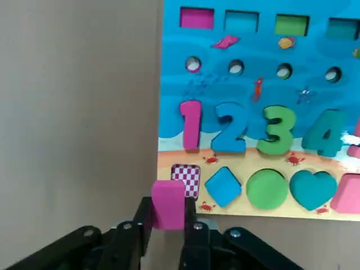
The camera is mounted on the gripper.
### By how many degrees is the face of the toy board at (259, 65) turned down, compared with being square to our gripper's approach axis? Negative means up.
4

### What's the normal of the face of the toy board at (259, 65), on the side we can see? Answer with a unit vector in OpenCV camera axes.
(0.01, 0.18, -0.98)

